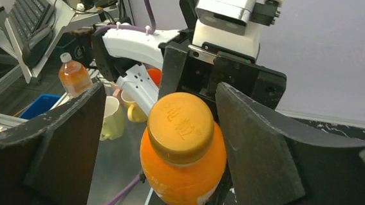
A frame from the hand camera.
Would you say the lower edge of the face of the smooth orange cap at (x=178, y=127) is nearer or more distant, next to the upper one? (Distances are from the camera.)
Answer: nearer
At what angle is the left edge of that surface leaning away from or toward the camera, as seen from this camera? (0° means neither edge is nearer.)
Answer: away by 3 deg
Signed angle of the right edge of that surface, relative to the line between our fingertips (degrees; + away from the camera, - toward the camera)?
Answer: -6
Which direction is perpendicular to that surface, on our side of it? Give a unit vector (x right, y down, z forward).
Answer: x=-0.04, y=-0.44, z=-0.90
